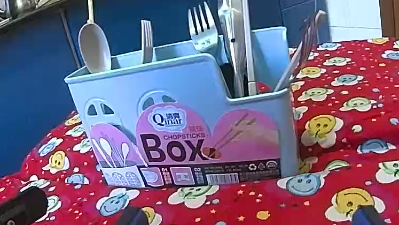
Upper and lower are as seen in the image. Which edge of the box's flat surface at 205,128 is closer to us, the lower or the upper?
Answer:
the upper edge
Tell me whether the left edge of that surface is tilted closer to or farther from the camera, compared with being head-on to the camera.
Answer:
farther from the camera
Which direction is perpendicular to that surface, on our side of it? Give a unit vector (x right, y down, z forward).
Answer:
(-0.21, 0.42, -0.88)
